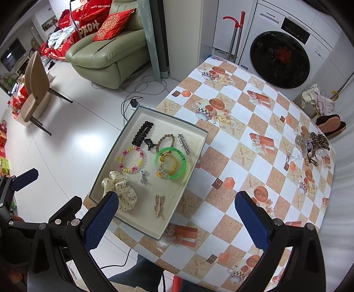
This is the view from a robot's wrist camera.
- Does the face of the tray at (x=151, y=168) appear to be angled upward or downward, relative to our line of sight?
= upward
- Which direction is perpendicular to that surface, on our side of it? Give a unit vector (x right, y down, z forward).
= (-0.01, -0.35, -0.94)
